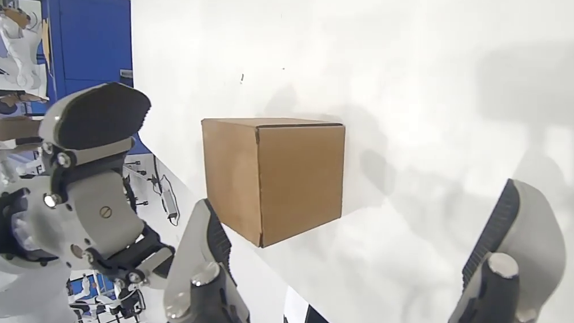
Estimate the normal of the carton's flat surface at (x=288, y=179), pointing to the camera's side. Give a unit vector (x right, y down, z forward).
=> [0.59, 0.17, -0.79]
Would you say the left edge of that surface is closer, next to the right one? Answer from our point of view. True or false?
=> True
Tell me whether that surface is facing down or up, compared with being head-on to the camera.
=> Down
